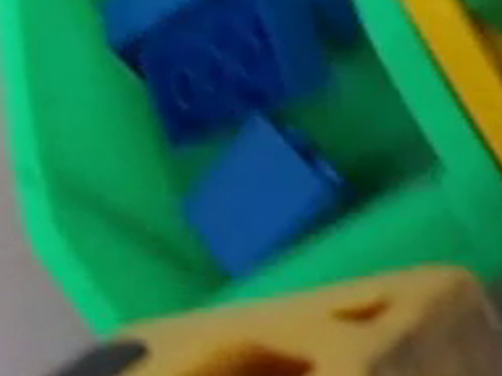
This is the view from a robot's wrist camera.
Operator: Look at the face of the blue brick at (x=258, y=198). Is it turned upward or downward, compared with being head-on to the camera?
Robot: up
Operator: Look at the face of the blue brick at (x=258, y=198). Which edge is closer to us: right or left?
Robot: right
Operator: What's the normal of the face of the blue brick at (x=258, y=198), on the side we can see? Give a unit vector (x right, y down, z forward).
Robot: [-0.48, -0.30, -0.83]
